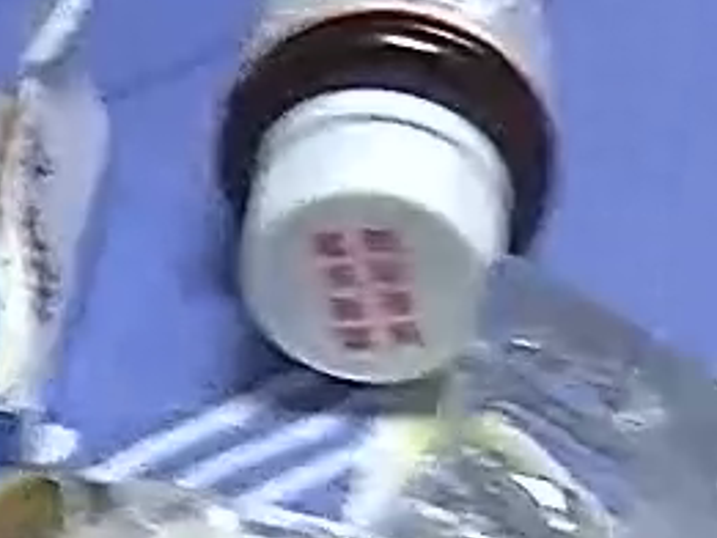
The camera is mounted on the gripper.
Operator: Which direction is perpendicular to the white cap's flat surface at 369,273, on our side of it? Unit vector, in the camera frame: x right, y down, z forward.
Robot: x=-0.11, y=0.56, z=-0.82
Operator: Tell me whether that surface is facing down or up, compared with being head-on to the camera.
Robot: down
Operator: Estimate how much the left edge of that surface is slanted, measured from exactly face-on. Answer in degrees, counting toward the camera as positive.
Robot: -7
